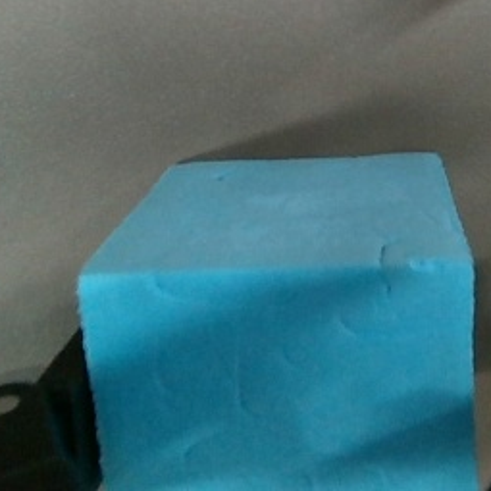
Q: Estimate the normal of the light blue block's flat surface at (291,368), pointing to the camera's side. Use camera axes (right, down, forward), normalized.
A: x=-0.18, y=0.39, z=-0.90
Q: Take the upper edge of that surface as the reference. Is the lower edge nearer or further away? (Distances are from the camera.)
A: Further away.
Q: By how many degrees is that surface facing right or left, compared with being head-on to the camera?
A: Left by 8°.
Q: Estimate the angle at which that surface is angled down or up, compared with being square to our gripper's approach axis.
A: Down by 1°.
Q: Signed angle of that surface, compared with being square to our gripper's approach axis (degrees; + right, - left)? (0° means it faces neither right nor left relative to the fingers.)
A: -1
